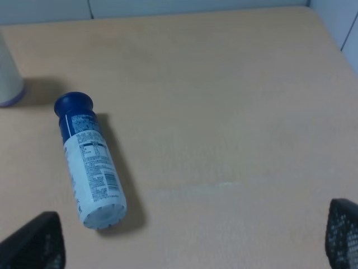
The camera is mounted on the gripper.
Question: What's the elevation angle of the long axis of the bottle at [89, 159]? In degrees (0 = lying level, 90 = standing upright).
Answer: 3°.

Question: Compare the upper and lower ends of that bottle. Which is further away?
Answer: The upper end.

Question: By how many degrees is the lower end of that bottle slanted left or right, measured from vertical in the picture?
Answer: 17° right.

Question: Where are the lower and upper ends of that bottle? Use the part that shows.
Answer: [109, 226] and [68, 93]

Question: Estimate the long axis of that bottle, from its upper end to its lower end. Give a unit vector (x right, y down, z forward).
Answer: [0.38, 0.74, -0.56]

